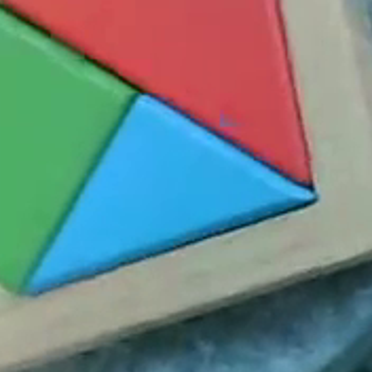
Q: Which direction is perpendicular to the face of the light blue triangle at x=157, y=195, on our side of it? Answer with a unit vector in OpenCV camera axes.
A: (-0.57, -0.04, -0.82)
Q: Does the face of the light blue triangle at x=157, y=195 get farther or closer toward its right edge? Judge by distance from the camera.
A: Closer.
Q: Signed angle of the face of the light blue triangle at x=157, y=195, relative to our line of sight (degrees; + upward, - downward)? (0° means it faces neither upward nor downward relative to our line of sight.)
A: 2
